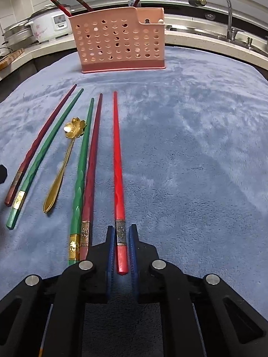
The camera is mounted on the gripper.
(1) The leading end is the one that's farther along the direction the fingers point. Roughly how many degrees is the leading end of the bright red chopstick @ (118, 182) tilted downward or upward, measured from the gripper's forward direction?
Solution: Up by 42 degrees
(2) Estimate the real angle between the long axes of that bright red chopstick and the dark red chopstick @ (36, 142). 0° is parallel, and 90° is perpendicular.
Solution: 11 degrees
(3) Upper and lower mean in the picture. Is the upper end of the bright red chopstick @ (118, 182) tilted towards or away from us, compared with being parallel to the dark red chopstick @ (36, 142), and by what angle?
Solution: Away by 3 degrees
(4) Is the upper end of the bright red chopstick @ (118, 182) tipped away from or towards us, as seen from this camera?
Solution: Away
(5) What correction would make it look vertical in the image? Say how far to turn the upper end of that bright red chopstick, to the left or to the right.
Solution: Turn it right by 2 degrees
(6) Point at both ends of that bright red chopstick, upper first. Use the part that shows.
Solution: (114, 91) and (123, 274)
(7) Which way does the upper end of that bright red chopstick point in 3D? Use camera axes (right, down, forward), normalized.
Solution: [-0.09, -0.81, 0.59]
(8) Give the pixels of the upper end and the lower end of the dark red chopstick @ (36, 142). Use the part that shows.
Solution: (76, 84) and (6, 205)
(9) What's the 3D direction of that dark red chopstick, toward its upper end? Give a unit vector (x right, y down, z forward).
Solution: [0.10, -0.82, 0.56]
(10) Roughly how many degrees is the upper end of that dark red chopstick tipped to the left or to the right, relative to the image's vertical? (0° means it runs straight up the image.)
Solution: Right by 30 degrees
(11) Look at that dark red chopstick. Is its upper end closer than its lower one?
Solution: No
